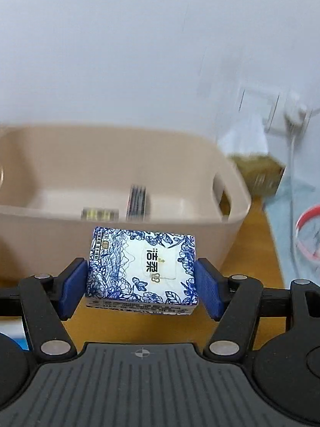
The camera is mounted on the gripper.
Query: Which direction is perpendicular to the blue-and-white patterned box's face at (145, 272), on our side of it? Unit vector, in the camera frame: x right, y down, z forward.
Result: x=0.14, y=-0.63, z=-0.77
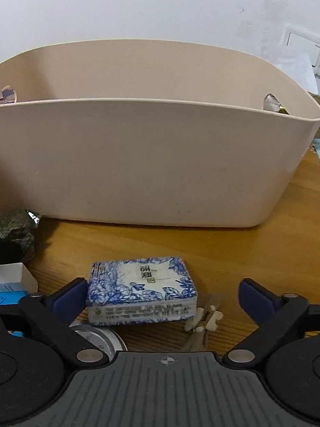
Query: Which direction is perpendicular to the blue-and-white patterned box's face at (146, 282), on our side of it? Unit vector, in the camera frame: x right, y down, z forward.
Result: x=0.01, y=-0.87, z=-0.49
